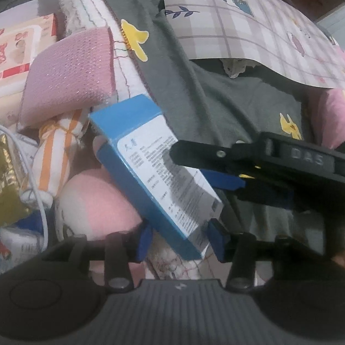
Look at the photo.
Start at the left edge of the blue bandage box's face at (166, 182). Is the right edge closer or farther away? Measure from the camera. farther away
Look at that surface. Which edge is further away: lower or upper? upper
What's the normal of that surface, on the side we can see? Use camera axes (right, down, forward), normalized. [0.62, -0.33, -0.71]
